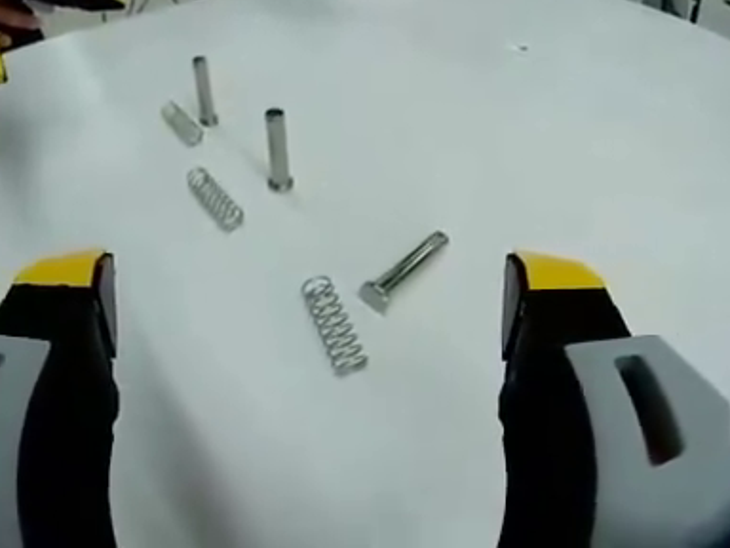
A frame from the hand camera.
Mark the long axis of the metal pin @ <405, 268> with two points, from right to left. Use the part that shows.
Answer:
<443, 232> and <364, 302>
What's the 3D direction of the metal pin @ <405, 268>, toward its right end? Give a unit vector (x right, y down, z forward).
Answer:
x=0.69, y=-0.56, z=0.46
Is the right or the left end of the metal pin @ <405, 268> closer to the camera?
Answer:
left
